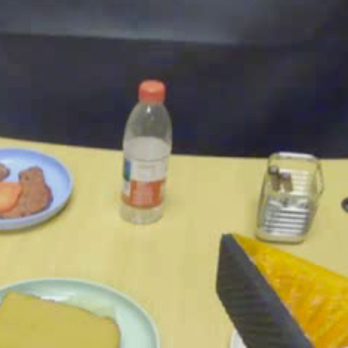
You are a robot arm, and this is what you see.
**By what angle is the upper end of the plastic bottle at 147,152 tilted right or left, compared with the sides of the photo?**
Right by 4°.

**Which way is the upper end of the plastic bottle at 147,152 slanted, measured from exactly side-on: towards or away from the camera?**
Towards the camera.

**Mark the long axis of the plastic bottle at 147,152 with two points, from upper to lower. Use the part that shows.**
151,80 and 142,223

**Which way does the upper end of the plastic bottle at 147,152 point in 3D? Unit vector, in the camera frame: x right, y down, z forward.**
(0.07, -0.87, -0.49)

